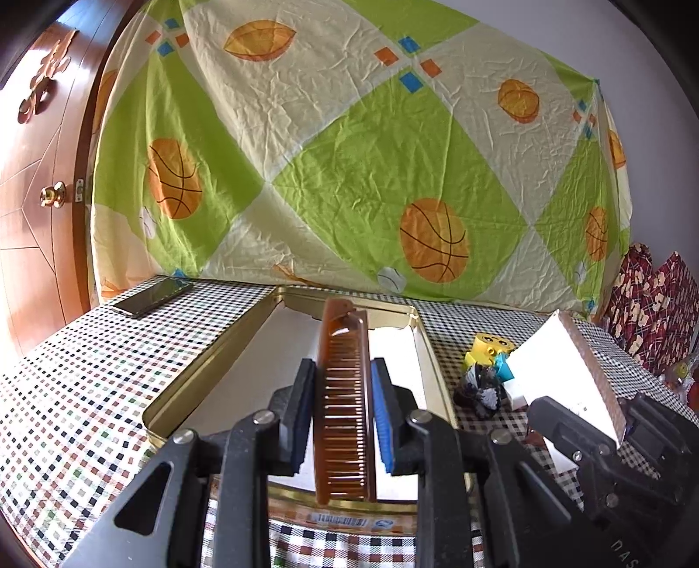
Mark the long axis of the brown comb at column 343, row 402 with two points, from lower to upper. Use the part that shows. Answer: column 343, row 504 and column 342, row 298
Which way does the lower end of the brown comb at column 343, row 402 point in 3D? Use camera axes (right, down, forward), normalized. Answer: x=0.02, y=0.76, z=-0.65
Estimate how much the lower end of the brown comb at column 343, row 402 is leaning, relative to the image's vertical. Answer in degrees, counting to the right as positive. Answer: 0
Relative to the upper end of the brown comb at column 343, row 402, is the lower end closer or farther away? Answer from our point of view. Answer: Closer.
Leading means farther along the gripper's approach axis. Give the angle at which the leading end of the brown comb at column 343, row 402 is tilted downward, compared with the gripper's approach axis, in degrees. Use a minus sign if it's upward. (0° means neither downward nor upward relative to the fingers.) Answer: -37
